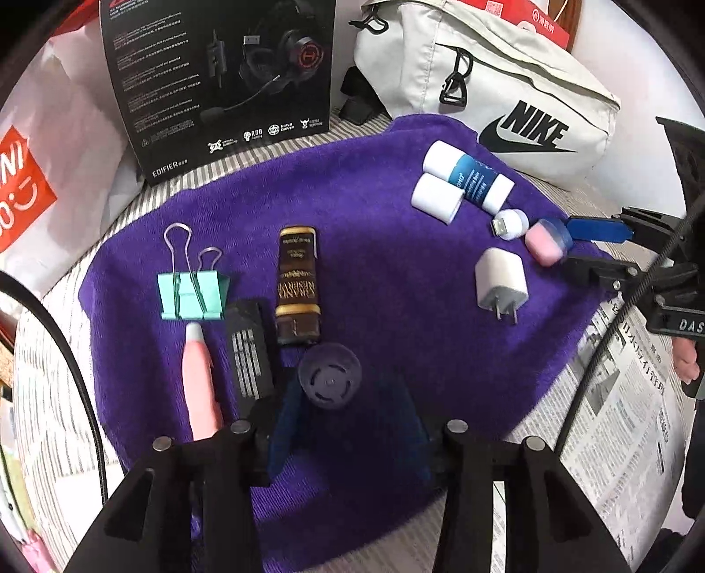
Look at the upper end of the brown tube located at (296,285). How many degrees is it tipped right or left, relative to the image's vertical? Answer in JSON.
{"direction": "left", "degrees": 1}
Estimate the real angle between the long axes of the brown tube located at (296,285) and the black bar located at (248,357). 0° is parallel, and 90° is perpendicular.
9°
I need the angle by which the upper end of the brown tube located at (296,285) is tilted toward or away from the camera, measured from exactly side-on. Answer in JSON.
{"direction": "away", "degrees": 36}
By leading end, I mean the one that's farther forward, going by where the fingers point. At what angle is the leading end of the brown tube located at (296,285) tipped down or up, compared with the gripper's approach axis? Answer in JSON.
{"direction": "up", "degrees": 46}
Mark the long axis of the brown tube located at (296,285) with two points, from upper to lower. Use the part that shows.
(297,226) and (298,345)
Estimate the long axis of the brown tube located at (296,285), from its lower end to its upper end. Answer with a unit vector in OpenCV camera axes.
x=-0.12, y=-0.83, z=0.54
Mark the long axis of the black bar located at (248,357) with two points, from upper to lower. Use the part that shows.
(242,299) and (257,415)
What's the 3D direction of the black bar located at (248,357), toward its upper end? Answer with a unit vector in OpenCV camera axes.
x=-0.27, y=-0.82, z=0.51
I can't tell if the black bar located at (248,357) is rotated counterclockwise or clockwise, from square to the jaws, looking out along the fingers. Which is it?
Counterclockwise
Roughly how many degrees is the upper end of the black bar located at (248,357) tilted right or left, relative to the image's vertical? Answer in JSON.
{"direction": "left", "degrees": 8}
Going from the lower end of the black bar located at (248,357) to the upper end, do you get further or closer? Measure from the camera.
Further
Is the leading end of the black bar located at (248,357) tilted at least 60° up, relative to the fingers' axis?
Nope
